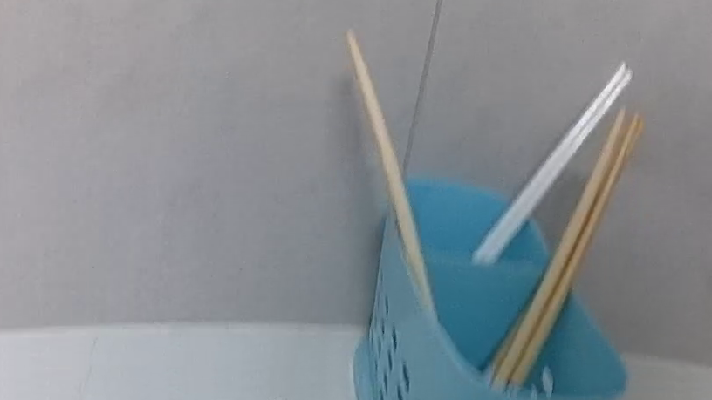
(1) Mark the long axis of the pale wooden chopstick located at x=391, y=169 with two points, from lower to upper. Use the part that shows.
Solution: x=427, y=311 and x=347, y=31
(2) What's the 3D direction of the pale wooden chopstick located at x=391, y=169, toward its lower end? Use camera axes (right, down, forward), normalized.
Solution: x=0.22, y=0.91, z=-0.36
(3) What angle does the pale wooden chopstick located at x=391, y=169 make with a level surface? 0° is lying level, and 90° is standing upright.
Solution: 38°
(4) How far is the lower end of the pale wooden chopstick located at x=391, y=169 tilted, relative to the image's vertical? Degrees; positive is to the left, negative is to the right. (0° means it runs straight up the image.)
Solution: -16
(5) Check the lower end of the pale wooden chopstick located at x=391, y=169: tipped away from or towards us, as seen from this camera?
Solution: Towards
